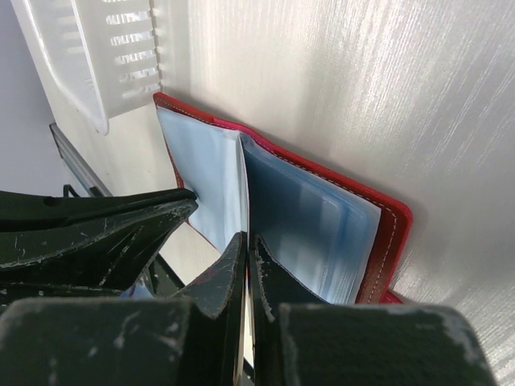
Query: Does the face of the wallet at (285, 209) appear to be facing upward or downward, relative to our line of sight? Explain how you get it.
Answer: Normal (right, down, forward): [-0.75, 0.40, -0.53]
Result: down
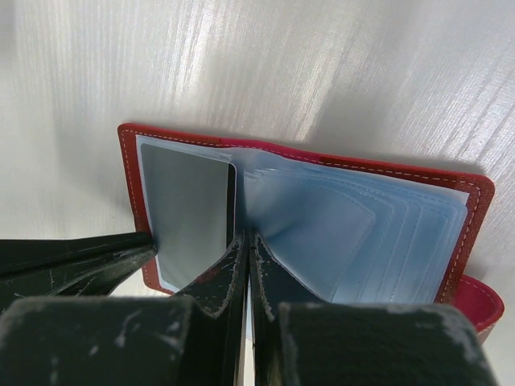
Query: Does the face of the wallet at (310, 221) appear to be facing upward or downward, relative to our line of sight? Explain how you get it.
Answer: Normal (right, down, forward): [-0.37, 0.36, -0.86]
Result: down
